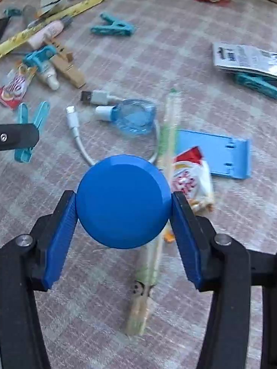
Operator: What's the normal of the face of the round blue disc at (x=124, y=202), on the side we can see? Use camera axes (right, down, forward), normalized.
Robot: (0.03, 0.03, -1.00)
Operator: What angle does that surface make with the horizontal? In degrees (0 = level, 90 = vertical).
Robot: 18 deg
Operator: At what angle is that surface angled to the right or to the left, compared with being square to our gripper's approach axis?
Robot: 2 deg left
